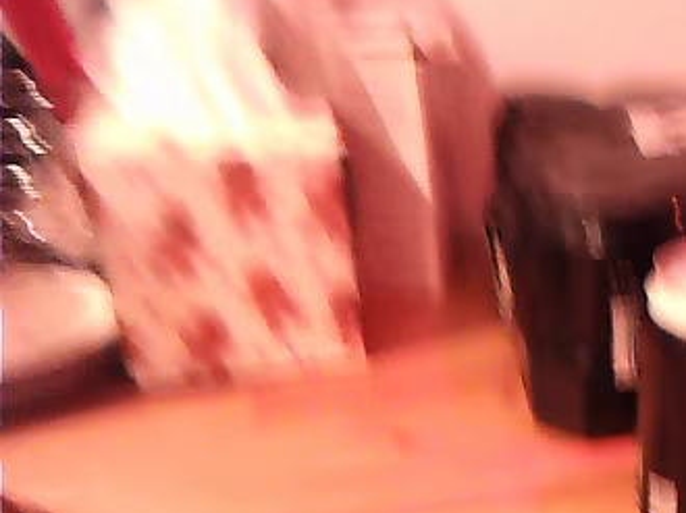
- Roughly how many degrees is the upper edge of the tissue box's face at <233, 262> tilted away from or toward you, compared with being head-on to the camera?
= 20° toward
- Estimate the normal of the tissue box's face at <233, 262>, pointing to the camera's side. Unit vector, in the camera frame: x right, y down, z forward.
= [0.02, 0.32, -0.95]
